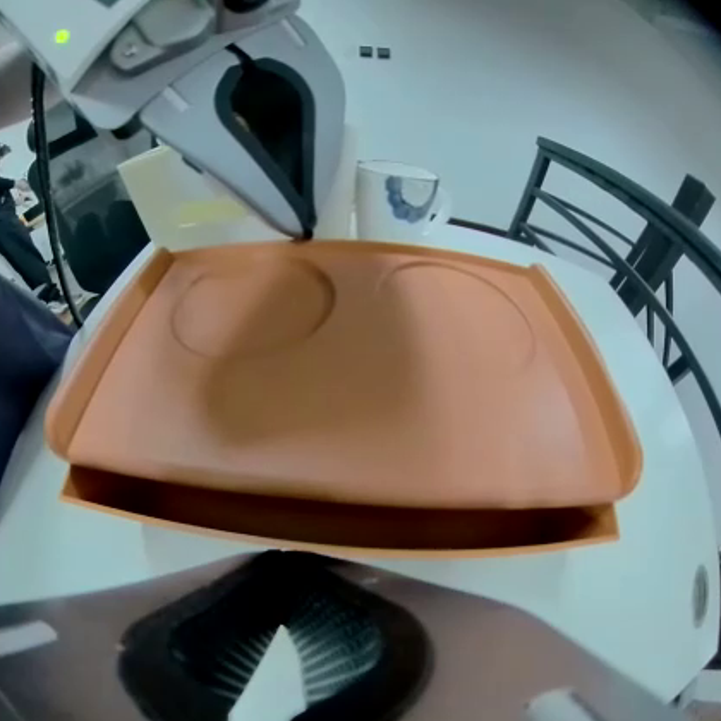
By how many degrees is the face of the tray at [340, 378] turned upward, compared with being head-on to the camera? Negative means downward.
36
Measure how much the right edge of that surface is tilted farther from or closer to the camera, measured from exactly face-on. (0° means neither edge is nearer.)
6 deg farther
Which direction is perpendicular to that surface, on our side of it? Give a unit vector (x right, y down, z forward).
(0.14, -0.64, -0.76)
